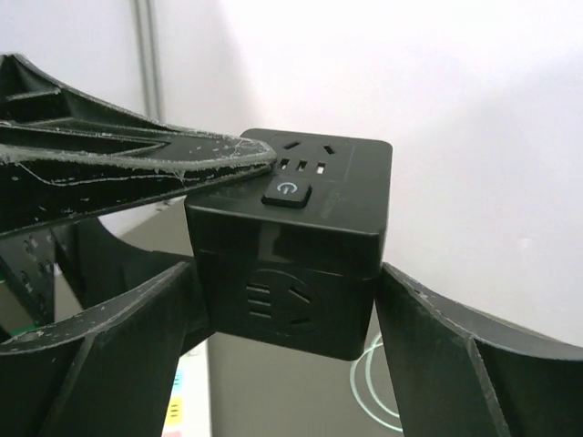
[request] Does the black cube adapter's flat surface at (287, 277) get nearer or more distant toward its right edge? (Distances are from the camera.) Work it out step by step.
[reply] Normal (right, down, forward): [-0.25, 0.56, -0.79]
Result: nearer
